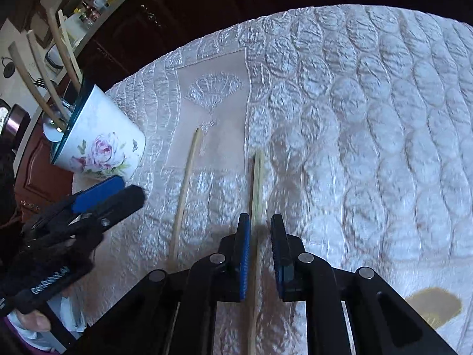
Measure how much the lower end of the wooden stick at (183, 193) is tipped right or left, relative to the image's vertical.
left by 12 deg
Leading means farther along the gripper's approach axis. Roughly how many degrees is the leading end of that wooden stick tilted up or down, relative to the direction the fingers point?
up by 53 deg
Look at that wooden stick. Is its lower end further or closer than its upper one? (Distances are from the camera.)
closer
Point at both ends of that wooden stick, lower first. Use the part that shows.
(172, 261) and (200, 127)
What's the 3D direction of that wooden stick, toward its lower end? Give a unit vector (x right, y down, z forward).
x=-0.14, y=0.94, z=-0.32
